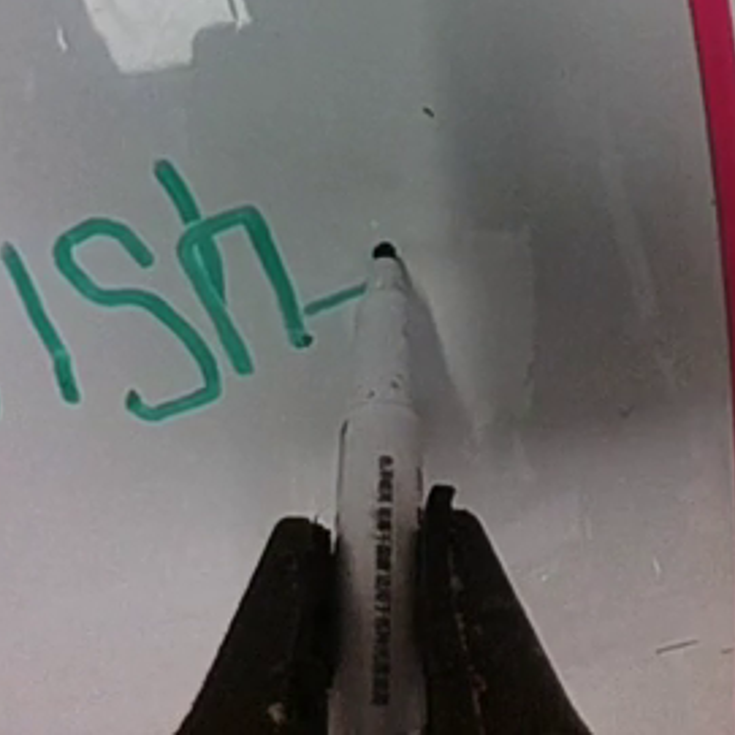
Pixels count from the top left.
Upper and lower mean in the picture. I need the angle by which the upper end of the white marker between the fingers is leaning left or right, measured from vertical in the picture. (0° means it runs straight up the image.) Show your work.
Ends: upper x=387, y=245; lower x=372, y=734
Result: 2 deg right

